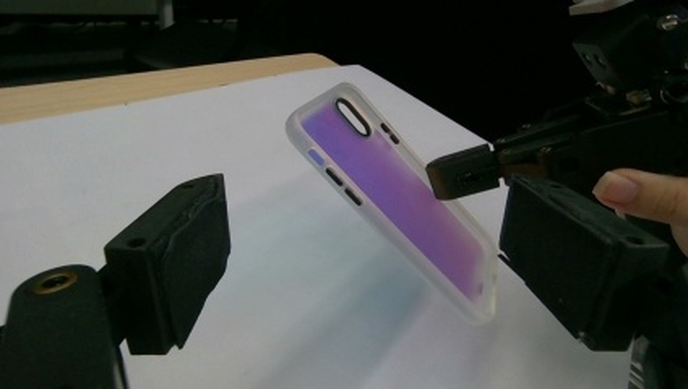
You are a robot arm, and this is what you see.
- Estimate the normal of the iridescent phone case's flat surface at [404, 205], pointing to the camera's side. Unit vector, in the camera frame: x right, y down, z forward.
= [0.63, -0.56, -0.53]
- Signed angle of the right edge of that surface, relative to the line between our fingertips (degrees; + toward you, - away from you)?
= -39
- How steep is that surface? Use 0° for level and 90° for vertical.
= 24 degrees
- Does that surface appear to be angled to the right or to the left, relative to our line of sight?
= right
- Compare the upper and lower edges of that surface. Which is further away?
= upper
